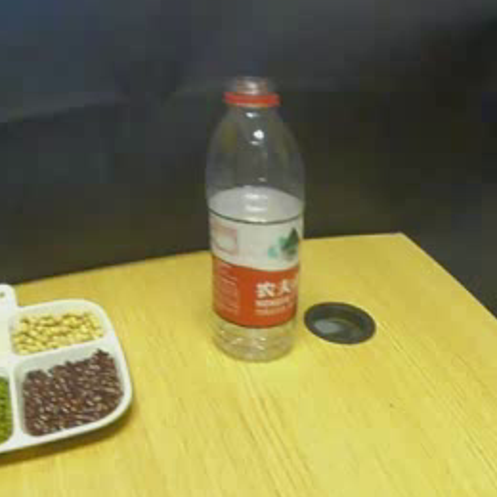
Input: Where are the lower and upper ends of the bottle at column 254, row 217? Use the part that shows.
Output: column 249, row 360 and column 248, row 76
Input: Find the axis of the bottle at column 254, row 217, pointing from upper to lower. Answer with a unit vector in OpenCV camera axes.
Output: (-0.04, 0.95, 0.31)
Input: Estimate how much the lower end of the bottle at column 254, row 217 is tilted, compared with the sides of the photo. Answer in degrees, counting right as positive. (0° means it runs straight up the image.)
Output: 0
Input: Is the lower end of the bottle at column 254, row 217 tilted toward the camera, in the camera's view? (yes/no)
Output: no
